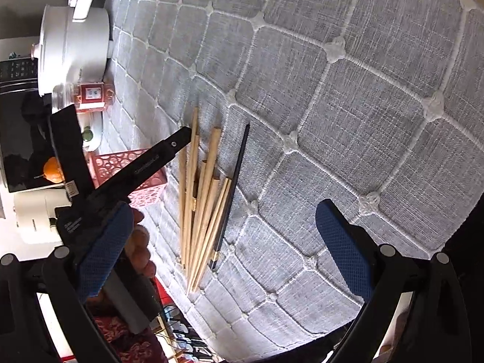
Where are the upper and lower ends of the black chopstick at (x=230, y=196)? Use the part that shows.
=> (x=248, y=123) and (x=211, y=269)
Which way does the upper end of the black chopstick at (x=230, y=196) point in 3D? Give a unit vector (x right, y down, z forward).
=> x=0.22, y=-0.82, z=-0.52
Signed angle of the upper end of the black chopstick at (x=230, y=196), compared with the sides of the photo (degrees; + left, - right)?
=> -14
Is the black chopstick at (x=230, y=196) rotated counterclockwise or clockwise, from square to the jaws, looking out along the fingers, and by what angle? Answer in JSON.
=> {"direction": "clockwise", "degrees": 10}
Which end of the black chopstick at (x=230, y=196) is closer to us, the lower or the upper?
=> upper
